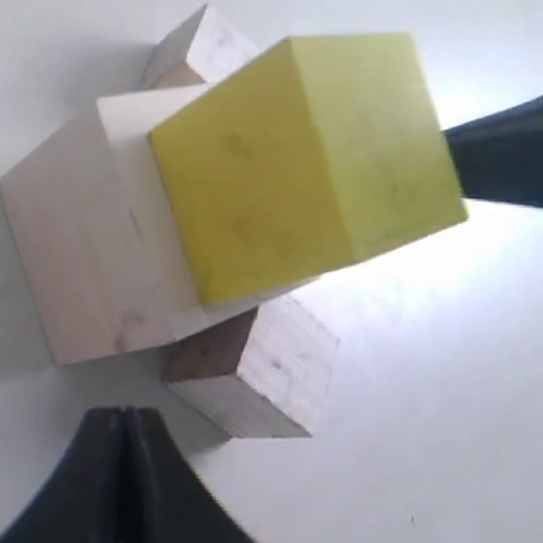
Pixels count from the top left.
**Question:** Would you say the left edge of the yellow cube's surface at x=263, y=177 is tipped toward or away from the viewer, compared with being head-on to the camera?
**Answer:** away from the viewer

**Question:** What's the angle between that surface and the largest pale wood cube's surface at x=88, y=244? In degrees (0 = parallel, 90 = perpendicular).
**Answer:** 1 deg

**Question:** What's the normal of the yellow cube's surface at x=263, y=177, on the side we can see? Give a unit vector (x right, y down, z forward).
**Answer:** (-0.60, 0.27, -0.75)

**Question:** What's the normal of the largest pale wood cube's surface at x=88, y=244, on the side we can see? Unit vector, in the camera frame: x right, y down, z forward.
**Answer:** (-0.60, 0.26, -0.76)

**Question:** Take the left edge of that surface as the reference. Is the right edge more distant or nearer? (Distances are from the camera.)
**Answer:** nearer

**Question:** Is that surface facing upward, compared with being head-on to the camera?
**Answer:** no

